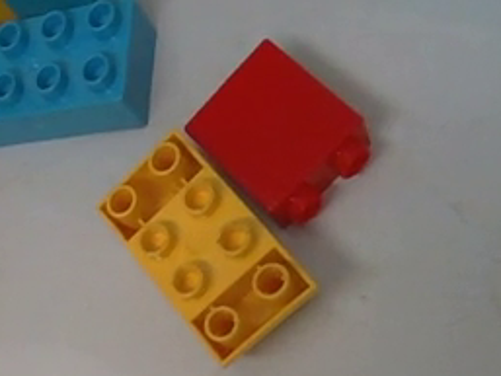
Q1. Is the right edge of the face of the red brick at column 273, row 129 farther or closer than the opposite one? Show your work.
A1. Normal (right, down, forward): [-0.26, -0.37, -0.89]
Result: Closer

